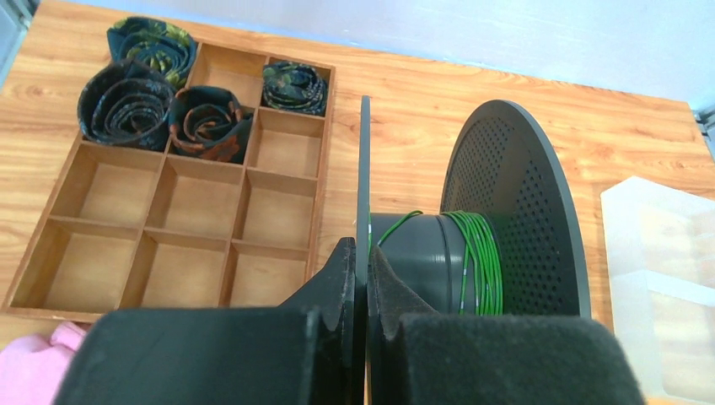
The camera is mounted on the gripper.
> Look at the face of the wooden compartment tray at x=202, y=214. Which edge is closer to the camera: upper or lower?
Lower
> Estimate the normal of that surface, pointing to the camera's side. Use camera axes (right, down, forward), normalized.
x=0.21, y=-0.39, z=-0.90
